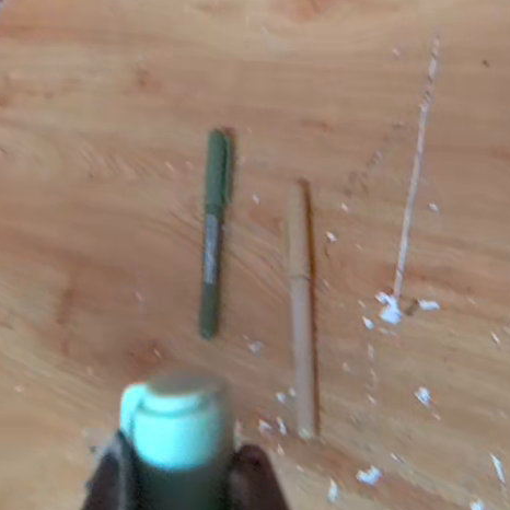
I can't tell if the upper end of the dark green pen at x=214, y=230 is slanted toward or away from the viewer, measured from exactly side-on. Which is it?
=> away
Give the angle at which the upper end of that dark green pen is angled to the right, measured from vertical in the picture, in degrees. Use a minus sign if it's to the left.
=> 4
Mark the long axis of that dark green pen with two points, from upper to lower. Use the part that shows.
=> x=220, y=128 and x=207, y=337
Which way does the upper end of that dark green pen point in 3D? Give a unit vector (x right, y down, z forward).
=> (0.04, -0.92, 0.39)
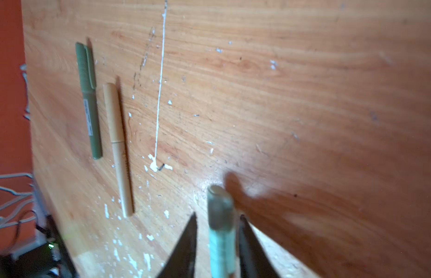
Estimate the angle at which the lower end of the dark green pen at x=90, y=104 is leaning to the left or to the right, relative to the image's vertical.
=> 7° right
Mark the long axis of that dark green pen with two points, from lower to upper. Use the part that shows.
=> x=97, y=159 and x=82, y=43
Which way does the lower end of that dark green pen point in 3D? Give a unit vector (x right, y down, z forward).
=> (0.05, 0.99, 0.13)
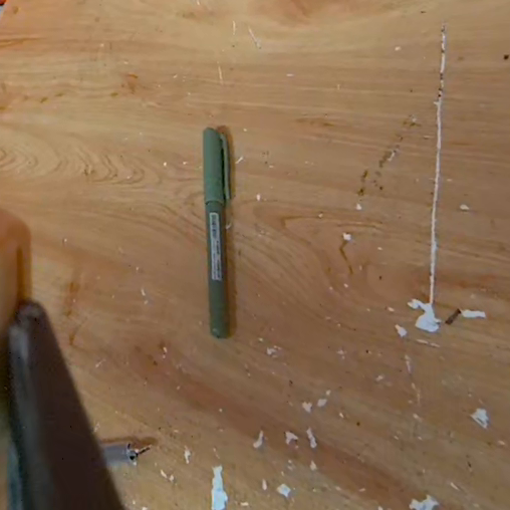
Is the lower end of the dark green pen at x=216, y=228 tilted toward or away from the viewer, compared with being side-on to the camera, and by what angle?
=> 27° toward
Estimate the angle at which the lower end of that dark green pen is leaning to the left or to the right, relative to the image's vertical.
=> 1° right
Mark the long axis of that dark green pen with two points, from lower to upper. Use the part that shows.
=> x=218, y=337 and x=214, y=128
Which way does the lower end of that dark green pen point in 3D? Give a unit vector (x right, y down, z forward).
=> (-0.01, 0.90, -0.43)
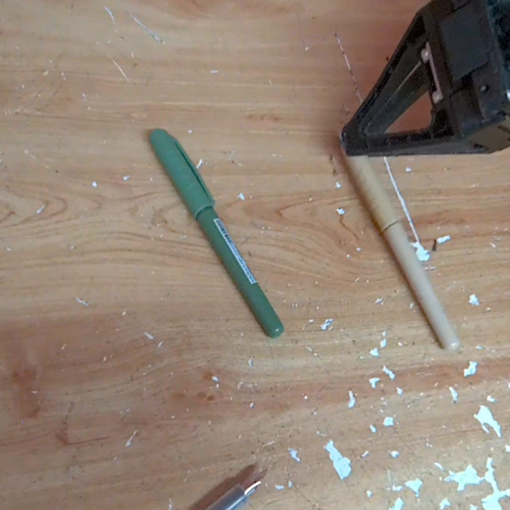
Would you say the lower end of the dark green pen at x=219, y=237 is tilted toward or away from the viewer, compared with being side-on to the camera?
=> toward
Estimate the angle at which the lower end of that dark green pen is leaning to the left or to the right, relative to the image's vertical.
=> 30° right
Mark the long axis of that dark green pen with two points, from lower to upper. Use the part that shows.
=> x=277, y=337 and x=155, y=128
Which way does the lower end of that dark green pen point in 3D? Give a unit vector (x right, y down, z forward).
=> (0.51, 0.80, -0.32)
